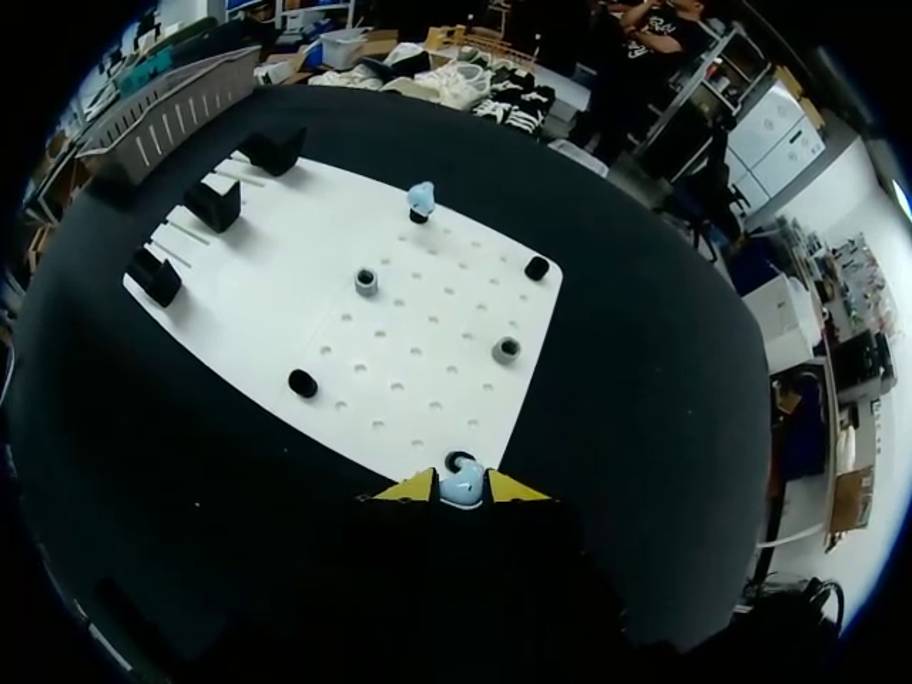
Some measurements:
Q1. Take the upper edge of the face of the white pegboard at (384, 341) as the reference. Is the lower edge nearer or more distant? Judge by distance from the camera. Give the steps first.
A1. Normal (right, down, forward): [0.21, -0.35, -0.91]
Result: Nearer

